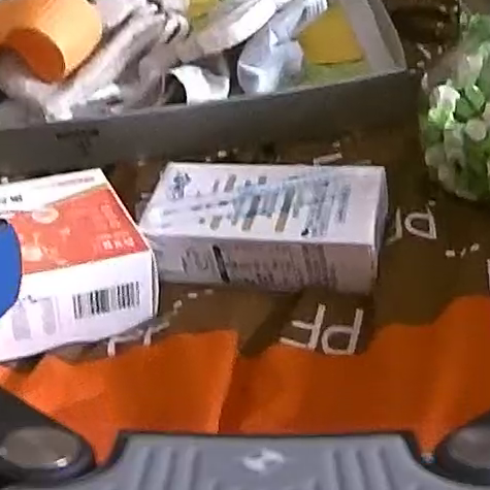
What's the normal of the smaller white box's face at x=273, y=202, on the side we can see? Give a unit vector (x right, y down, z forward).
[-0.19, -0.67, -0.71]
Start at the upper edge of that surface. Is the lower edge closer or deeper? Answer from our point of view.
closer
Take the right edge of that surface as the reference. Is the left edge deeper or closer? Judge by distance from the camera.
deeper
